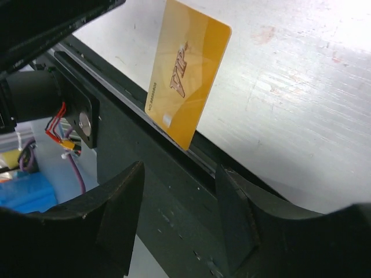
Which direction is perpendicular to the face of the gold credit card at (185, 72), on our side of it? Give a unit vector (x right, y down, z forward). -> (-0.72, 0.25, -0.65)
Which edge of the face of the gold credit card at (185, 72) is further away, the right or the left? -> left
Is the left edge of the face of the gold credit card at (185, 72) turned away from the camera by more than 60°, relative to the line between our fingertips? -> no
